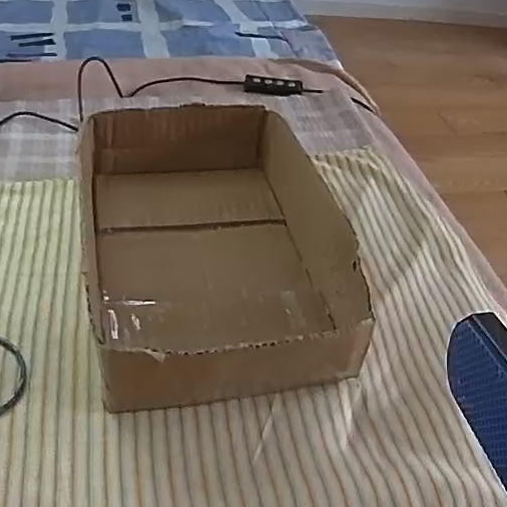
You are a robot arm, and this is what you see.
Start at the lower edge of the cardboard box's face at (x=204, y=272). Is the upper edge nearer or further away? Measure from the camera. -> further away
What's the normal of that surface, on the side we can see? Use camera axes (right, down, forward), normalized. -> (0.11, -0.75, -0.66)
